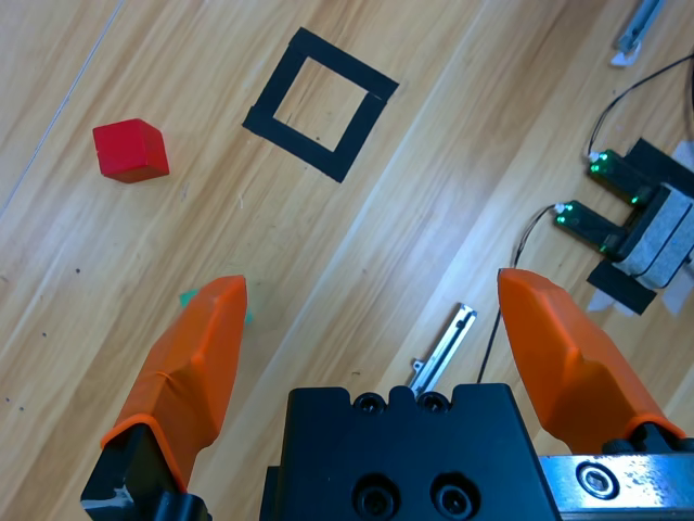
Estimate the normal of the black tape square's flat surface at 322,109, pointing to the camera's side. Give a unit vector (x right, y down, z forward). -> x=-0.03, y=0.00, z=-1.00
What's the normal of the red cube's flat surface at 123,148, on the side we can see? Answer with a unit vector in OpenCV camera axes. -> x=-0.04, y=0.01, z=-1.00
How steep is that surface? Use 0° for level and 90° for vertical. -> 1°.
